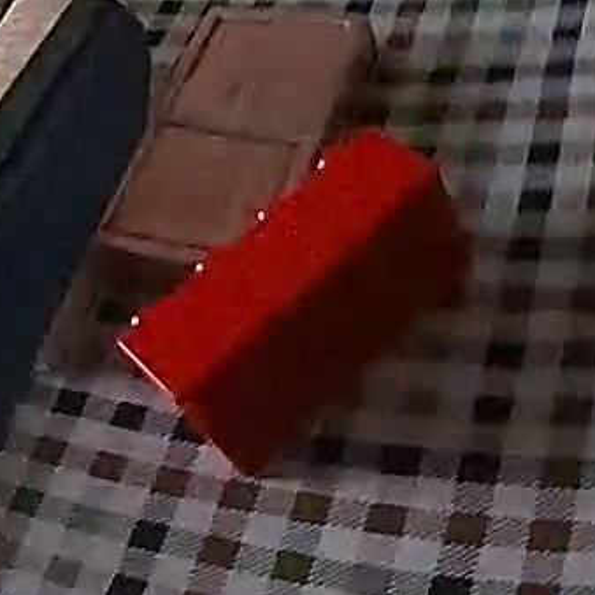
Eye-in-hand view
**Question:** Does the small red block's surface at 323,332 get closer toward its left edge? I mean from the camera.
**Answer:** Yes

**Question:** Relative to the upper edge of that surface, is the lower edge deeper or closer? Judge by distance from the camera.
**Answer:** Deeper

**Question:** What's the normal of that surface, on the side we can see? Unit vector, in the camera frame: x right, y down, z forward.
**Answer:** x=0.61, y=0.47, z=-0.64

